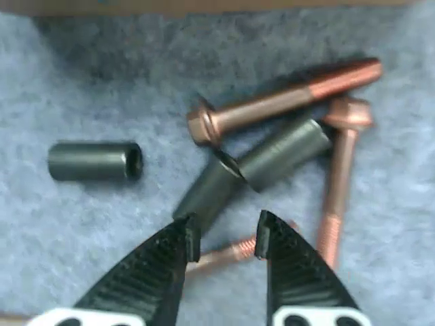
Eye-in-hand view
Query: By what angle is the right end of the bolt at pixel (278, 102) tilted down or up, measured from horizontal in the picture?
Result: 19° up
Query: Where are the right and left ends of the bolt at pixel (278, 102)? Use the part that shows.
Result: (382, 67) and (190, 132)
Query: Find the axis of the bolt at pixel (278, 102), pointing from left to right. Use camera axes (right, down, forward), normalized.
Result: [0.94, -0.31, -0.12]
